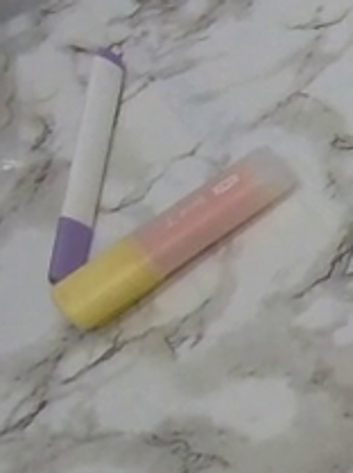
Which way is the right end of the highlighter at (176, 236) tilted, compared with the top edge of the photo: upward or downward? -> up
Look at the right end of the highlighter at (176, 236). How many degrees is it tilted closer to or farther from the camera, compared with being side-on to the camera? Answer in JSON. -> {"direction": "closer", "degrees": 6}
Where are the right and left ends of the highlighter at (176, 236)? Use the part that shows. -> (283, 162) and (64, 316)
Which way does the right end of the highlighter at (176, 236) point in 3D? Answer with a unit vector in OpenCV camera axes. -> x=0.78, y=-0.62, z=-0.10
